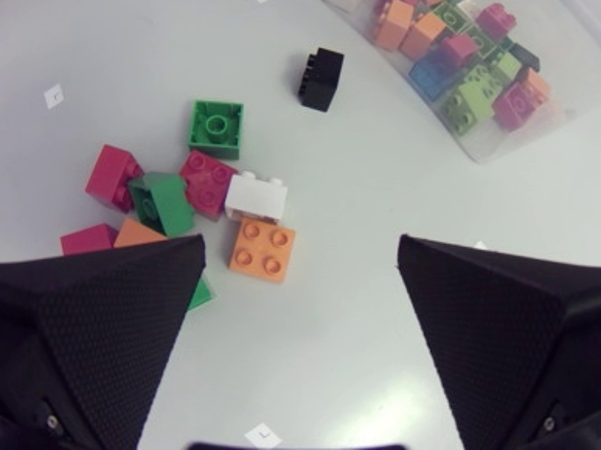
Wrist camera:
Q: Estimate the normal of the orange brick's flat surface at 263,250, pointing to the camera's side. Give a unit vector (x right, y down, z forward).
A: x=0.15, y=-0.22, z=-0.96
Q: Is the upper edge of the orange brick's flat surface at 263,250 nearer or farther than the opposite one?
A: farther
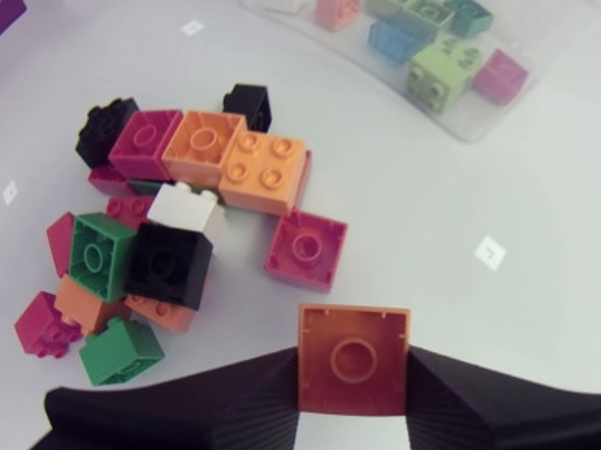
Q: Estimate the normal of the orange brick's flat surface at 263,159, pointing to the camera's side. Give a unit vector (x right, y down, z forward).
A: x=-0.07, y=-0.33, z=-0.94
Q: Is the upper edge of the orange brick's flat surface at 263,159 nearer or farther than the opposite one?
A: farther
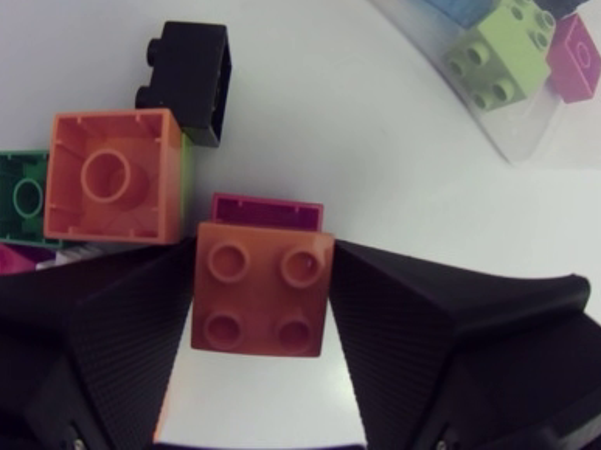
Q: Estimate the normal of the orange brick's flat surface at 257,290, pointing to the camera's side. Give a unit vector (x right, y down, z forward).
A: x=0.05, y=0.18, z=-0.98
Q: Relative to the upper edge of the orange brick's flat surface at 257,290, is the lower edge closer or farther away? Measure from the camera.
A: farther away
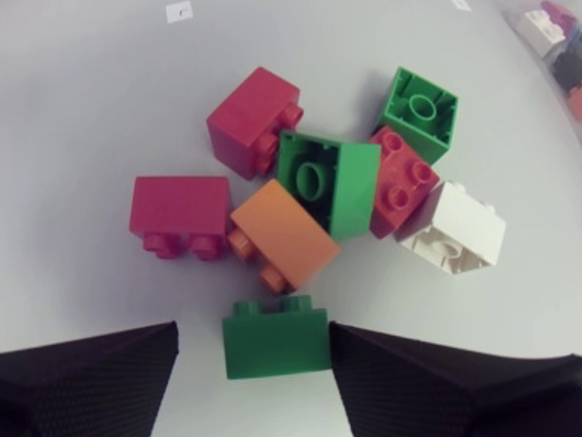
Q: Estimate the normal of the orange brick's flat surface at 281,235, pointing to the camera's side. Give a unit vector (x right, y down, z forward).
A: x=0.07, y=-0.24, z=-0.97
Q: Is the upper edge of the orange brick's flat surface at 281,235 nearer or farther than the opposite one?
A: farther
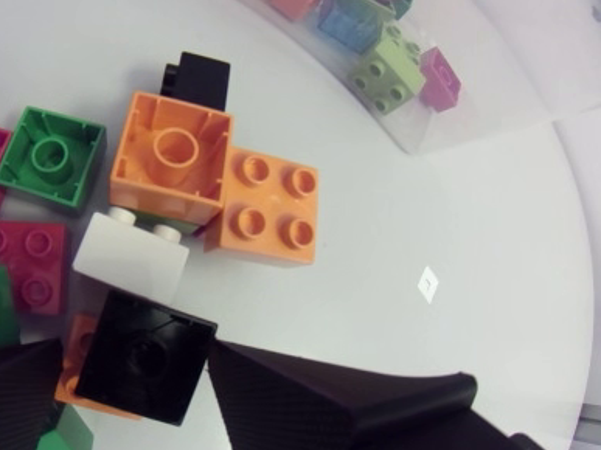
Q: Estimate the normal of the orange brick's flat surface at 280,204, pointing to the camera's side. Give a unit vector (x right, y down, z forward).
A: x=0.47, y=-0.17, z=-0.87
